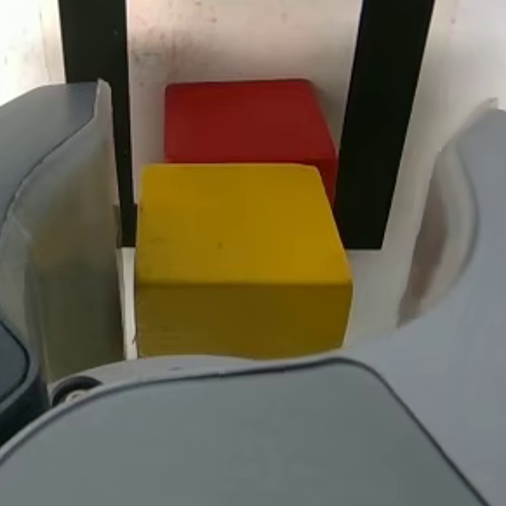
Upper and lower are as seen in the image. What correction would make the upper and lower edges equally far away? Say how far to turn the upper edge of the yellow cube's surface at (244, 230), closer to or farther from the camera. Turn it closer to the camera by 48°
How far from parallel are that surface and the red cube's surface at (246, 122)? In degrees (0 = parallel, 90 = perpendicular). 1°
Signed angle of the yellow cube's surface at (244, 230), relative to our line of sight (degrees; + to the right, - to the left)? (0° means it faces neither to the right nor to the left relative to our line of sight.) 5
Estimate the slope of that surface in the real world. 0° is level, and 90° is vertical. 87°
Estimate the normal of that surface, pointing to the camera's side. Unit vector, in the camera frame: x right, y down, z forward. [0.07, -0.72, -0.69]
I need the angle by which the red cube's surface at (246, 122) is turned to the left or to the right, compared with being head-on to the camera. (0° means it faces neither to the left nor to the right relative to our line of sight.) Right by 4°
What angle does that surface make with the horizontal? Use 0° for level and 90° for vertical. 88°
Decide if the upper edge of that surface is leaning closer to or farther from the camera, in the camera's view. Farther
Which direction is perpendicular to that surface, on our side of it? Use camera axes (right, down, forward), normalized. [0.06, -0.73, -0.68]
